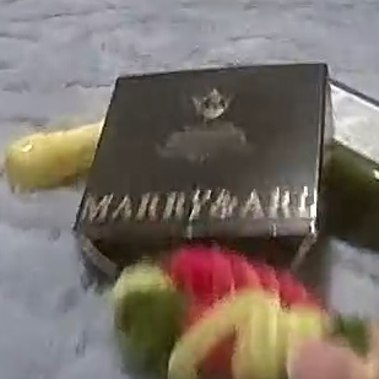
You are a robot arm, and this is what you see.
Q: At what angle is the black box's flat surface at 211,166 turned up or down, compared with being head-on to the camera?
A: 44 degrees up.
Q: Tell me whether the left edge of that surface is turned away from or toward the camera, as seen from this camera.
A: Away.
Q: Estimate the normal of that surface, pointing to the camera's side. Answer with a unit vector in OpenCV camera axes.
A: (-0.21, -0.66, -0.72)
